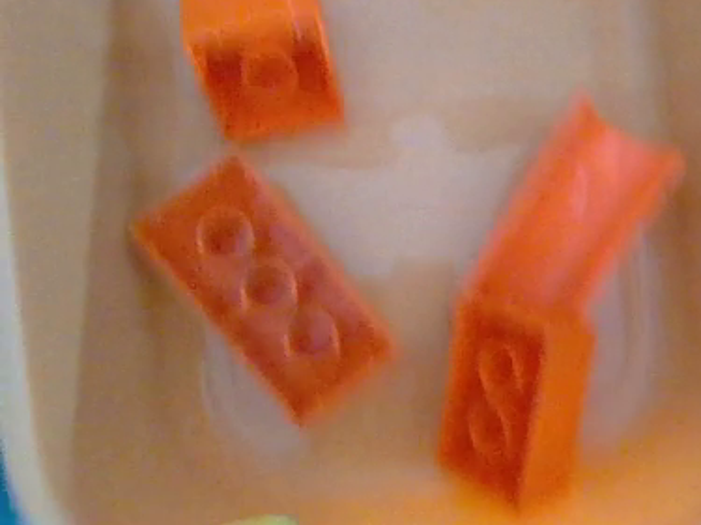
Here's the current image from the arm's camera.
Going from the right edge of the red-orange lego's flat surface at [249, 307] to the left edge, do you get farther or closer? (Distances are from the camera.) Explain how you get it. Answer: Normal (right, down, forward): (-0.15, 0.10, -0.98)
Result: Farther
